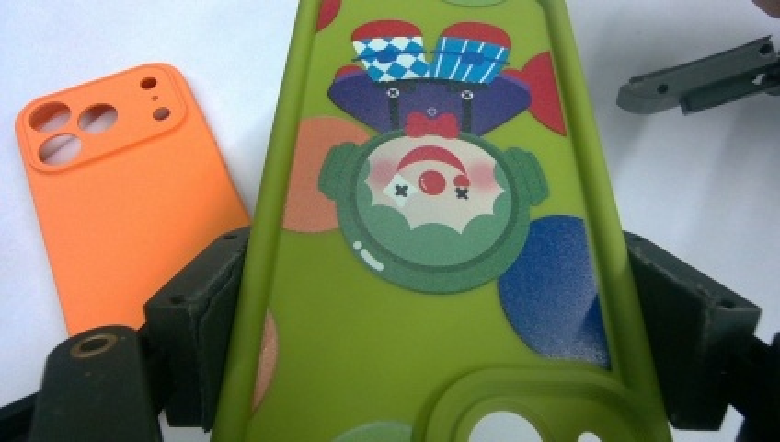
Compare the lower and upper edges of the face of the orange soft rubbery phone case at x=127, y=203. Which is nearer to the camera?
lower
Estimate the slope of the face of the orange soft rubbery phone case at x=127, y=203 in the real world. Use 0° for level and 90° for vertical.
2 degrees
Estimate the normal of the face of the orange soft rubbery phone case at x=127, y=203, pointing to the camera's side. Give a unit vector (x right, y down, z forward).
(0.09, -0.37, -0.93)
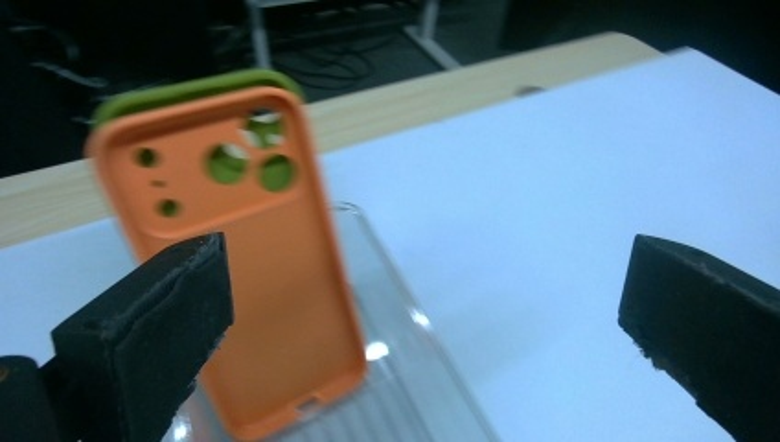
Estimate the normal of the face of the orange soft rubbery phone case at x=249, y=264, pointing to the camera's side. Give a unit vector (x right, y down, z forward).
(0.43, 0.26, -0.86)
